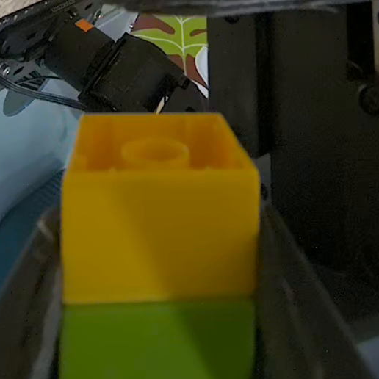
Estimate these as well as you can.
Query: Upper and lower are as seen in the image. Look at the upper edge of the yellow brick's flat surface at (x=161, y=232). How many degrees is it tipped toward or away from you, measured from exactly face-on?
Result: 26 degrees toward
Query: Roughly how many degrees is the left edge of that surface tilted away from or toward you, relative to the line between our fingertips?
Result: 5 degrees toward
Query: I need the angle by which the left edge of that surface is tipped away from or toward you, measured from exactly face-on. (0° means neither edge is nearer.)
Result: 5 degrees toward
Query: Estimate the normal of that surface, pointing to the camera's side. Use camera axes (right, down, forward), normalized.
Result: (0.13, 0.37, -0.92)
